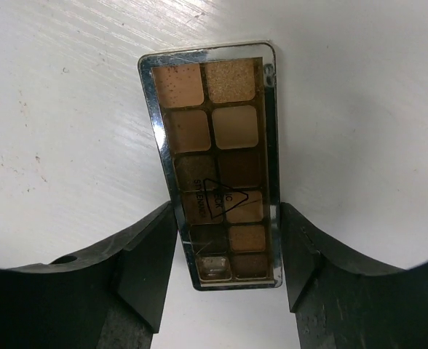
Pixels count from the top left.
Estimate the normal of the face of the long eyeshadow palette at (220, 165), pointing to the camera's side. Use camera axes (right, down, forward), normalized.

[-0.10, 0.46, -0.88]

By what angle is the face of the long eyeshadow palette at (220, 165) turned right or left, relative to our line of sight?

Left by 5°.

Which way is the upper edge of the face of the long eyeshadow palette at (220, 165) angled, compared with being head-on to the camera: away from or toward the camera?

Toward.

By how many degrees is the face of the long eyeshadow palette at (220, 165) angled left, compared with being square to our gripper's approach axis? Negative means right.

1

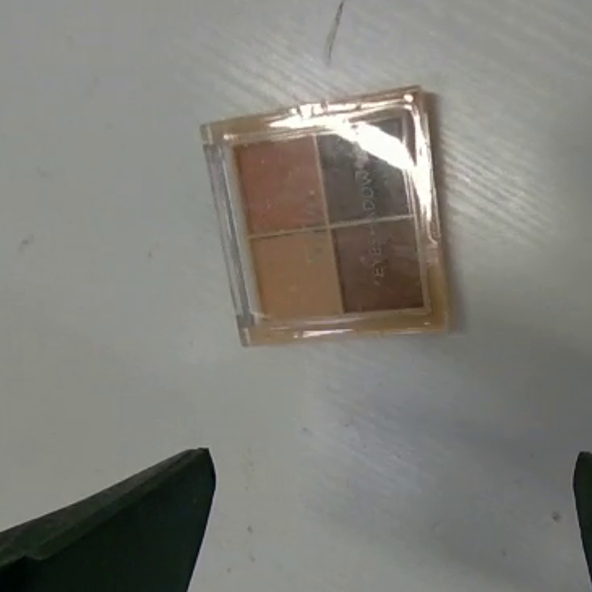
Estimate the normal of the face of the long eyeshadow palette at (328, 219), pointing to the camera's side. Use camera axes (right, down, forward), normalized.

[-0.42, 0.14, -0.90]

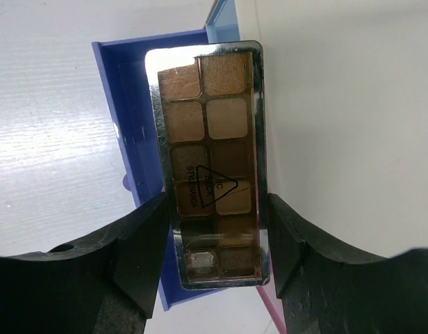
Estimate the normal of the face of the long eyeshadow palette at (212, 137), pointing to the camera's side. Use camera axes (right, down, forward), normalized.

[-0.07, 0.30, -0.95]

